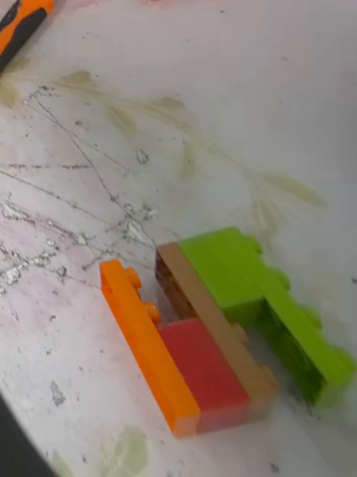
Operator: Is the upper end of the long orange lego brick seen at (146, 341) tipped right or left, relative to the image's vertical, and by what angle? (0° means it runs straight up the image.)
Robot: left by 25 degrees
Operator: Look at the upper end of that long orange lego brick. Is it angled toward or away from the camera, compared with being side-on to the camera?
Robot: away from the camera
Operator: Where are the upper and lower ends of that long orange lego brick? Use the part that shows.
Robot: (108, 261) and (191, 436)
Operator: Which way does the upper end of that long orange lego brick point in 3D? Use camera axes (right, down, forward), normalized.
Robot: x=-0.40, y=-0.83, z=0.38
